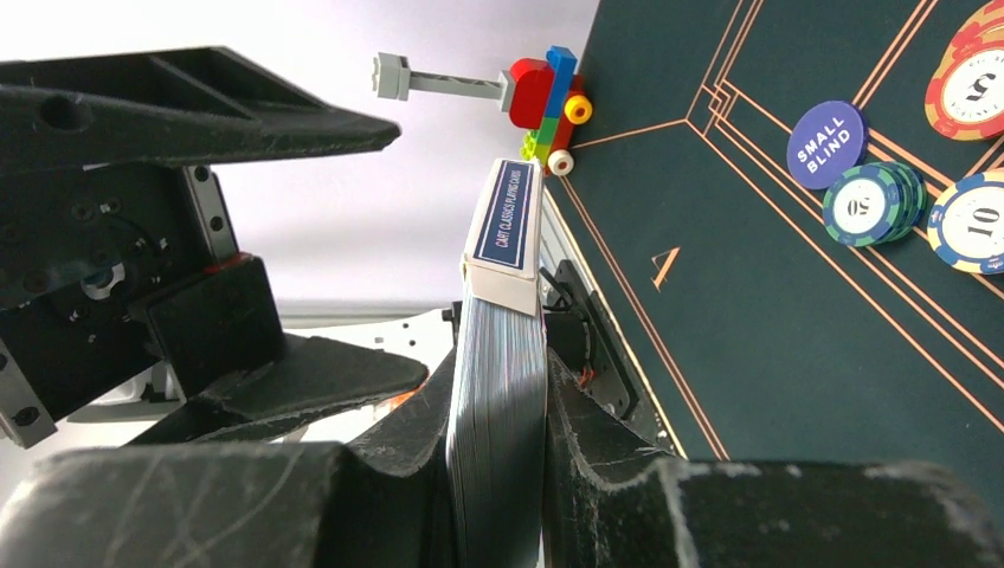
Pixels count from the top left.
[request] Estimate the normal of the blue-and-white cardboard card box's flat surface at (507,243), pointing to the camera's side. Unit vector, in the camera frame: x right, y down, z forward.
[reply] x=0.04, y=-0.85, z=-0.53
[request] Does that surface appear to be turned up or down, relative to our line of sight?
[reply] up
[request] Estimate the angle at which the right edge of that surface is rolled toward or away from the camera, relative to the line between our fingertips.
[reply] 3 deg away from the camera
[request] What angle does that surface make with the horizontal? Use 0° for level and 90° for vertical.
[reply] 83 deg
